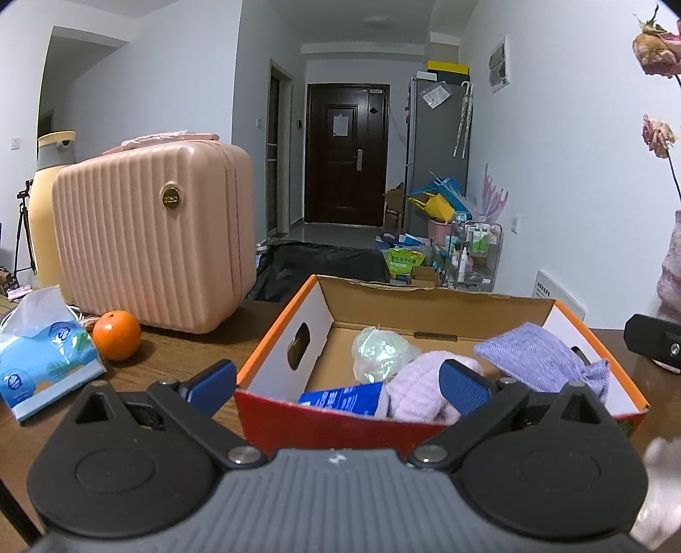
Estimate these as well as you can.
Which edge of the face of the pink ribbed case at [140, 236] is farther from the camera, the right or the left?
Left.
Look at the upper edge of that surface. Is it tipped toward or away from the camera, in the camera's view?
Toward.
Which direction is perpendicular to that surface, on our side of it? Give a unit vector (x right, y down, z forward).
x=-0.10, y=0.35, z=-0.93
